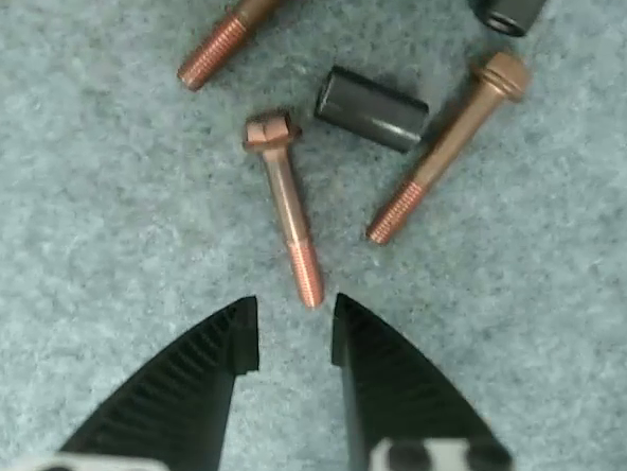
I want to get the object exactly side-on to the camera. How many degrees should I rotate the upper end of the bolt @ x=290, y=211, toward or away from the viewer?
Turn it 24 deg away from the viewer
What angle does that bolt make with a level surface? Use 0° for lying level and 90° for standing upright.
7 deg
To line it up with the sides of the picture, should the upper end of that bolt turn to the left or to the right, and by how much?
Turn it 16 deg right
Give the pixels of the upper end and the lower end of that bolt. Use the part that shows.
x=263, y=113 and x=317, y=307
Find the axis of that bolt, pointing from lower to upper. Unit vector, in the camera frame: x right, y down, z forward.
(-0.23, -0.86, -0.45)
